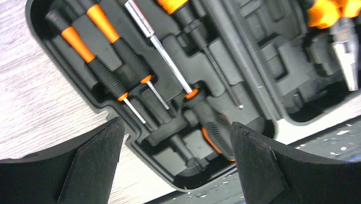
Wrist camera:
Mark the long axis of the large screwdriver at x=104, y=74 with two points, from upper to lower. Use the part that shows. x=50, y=11 and x=146, y=124
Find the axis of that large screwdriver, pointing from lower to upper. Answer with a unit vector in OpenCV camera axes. [-0.57, -0.76, -0.31]
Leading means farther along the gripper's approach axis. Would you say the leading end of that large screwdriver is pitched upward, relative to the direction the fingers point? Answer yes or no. Yes.
